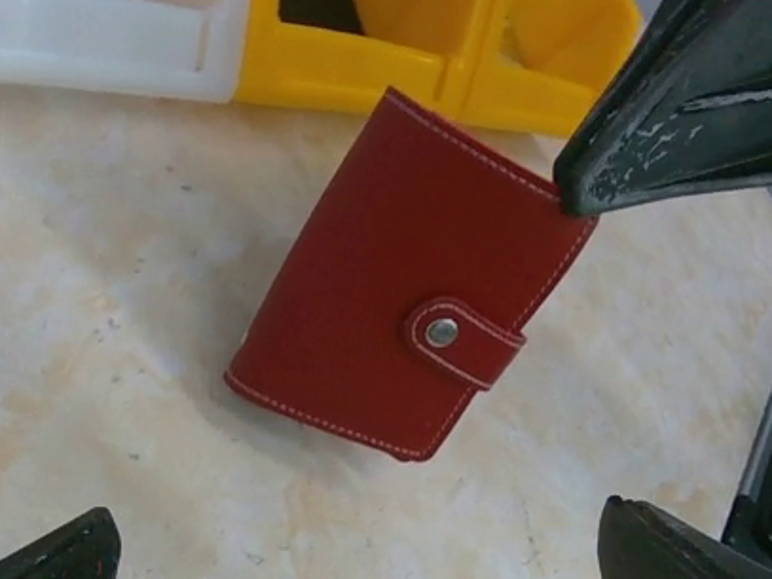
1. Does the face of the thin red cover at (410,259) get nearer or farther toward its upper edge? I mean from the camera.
nearer
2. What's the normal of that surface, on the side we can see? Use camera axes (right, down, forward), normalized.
x=-0.09, y=0.32, z=-0.94
